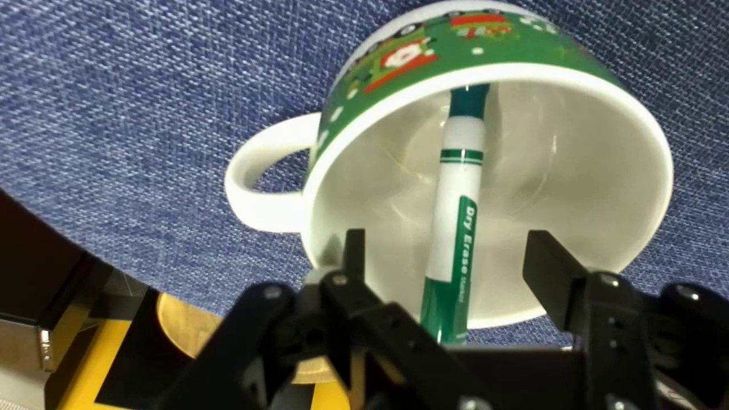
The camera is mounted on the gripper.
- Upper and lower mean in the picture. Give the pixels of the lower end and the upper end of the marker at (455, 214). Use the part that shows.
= (440, 343) and (469, 84)
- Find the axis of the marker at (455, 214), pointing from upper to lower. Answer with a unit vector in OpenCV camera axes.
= (-0.11, 0.99, -0.02)
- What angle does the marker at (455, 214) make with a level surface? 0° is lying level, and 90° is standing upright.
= 43 degrees
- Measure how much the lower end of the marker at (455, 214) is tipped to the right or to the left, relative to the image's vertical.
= Left by 6 degrees
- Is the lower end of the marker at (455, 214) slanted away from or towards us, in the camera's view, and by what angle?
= Towards by 1 degree
